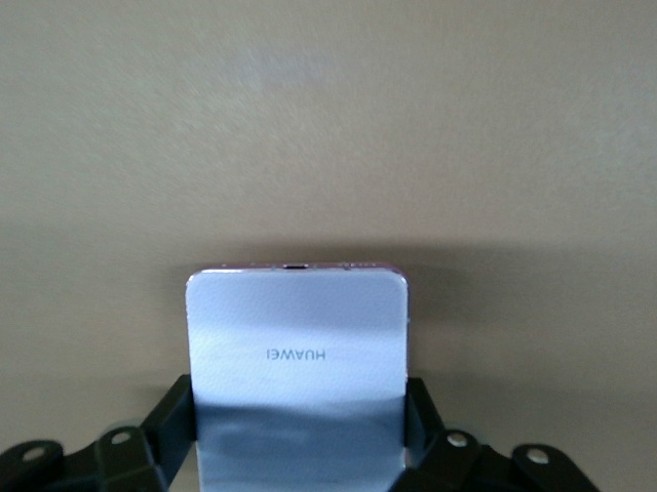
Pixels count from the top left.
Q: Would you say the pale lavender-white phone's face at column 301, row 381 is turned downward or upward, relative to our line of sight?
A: Down.
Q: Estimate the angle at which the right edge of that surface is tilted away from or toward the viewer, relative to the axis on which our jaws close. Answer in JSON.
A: {"direction": "toward", "degrees": 1}
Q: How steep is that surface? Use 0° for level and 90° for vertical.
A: 1°.
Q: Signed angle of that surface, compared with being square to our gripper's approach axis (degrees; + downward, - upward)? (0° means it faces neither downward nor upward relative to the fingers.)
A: 0
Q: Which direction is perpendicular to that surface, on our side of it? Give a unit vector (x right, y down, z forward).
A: x=-0.01, y=0.11, z=-0.99
